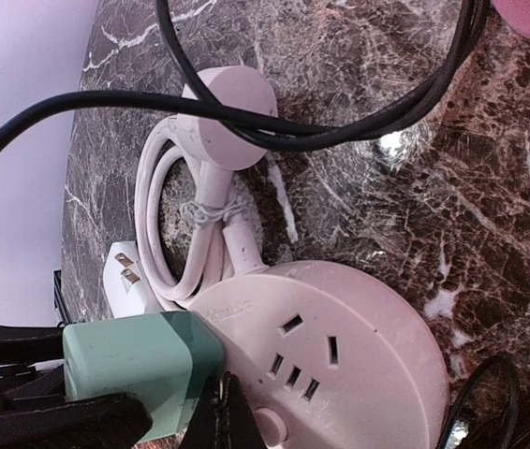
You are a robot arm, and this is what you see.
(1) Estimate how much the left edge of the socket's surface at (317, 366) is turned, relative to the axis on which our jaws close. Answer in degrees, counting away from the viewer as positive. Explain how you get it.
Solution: Normal (right, down, forward): [-0.58, 0.02, -0.81]
Line between the fingertips: [0.99, -0.01, 0.13]
Result: 43
